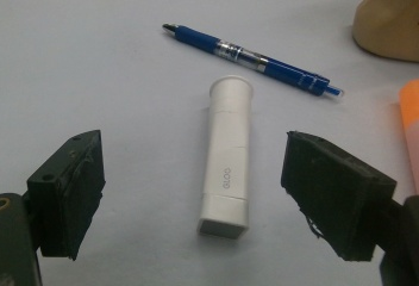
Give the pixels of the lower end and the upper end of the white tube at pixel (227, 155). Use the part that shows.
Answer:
(221, 235) and (234, 76)
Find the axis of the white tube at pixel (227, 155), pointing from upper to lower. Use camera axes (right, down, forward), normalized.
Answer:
(-0.11, 0.78, -0.62)
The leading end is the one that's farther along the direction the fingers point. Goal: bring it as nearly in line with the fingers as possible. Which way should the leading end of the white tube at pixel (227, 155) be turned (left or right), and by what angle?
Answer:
turn it 14° left
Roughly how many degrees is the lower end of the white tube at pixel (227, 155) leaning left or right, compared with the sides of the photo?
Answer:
5° left
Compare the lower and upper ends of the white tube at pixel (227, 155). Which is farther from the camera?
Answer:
the upper end
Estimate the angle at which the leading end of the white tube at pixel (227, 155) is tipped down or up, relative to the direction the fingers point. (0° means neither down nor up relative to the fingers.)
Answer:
35° up
